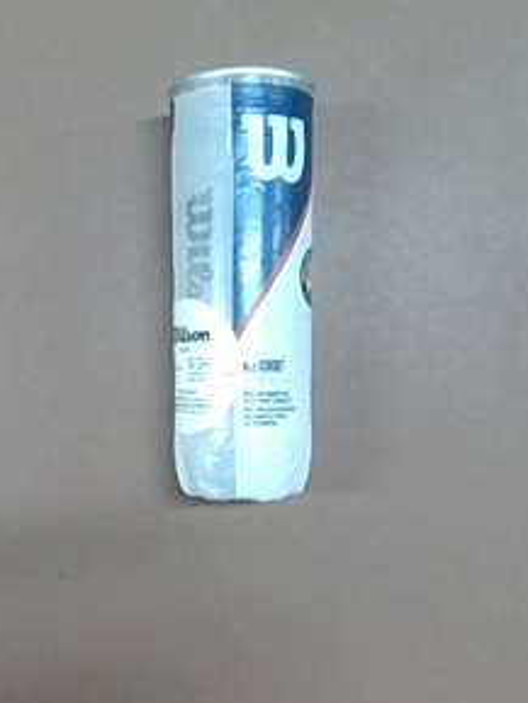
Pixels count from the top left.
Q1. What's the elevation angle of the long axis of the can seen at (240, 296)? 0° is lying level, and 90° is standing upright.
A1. 2°.

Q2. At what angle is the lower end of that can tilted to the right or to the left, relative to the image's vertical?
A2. 1° left.

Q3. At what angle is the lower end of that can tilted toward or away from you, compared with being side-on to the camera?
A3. 3° toward.

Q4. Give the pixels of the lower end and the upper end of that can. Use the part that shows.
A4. (238, 499) and (243, 69)

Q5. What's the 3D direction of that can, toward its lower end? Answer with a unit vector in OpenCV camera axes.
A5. [-0.01, 1.00, 0.00]

